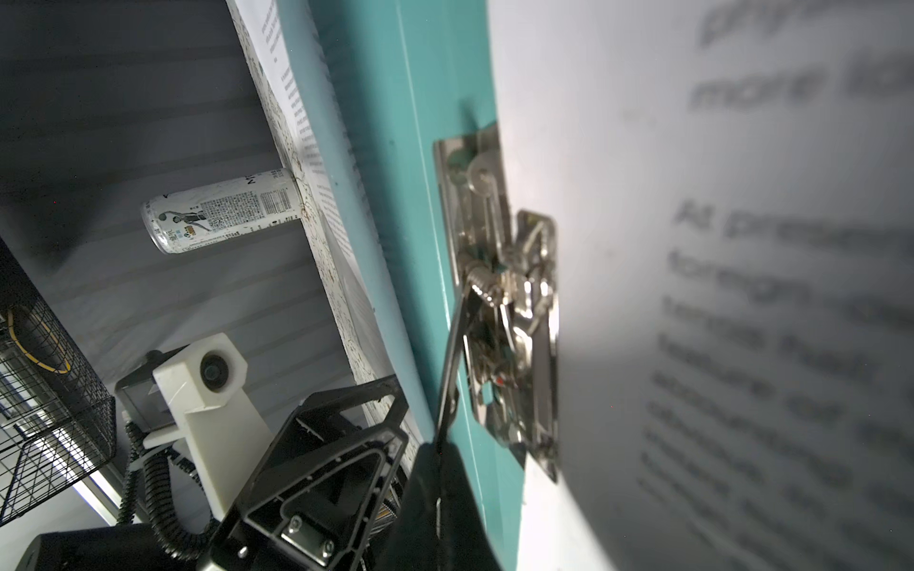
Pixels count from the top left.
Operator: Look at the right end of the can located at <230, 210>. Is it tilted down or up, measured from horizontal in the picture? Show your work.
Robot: Ends: right <298, 190>; left <149, 234>
Result: up
